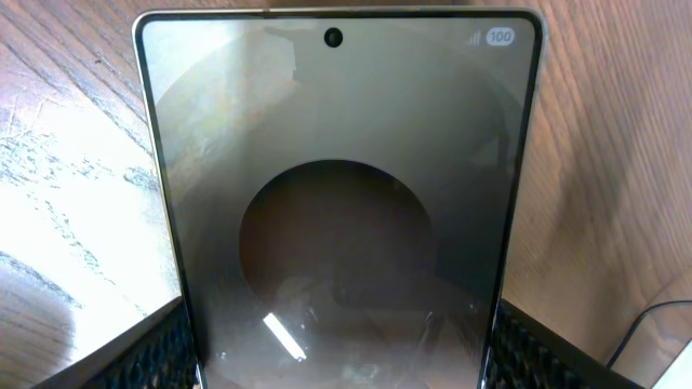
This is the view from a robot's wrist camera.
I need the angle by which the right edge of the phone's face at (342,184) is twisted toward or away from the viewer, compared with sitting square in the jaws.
0°.
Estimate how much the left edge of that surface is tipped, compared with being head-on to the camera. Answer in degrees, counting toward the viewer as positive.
-1
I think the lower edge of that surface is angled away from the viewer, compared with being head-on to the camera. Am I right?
Yes.
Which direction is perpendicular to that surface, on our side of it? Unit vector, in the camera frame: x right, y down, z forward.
[-0.01, 0.32, -0.95]
